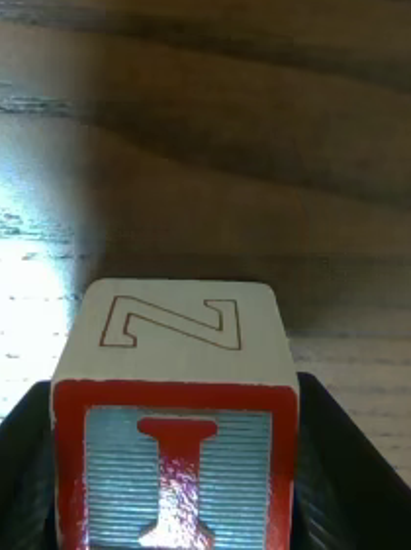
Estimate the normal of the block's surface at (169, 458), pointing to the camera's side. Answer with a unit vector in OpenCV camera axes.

[0.03, 0.35, -0.94]

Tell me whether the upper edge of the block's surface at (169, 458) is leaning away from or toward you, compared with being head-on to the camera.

toward

